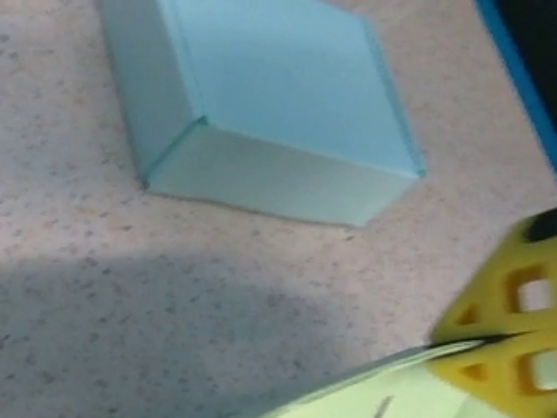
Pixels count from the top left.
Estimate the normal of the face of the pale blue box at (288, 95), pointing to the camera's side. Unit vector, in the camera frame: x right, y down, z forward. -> (0.67, -0.50, -0.55)
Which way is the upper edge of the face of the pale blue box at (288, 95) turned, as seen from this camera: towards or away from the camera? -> away from the camera
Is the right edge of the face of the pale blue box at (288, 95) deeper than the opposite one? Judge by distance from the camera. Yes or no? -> yes
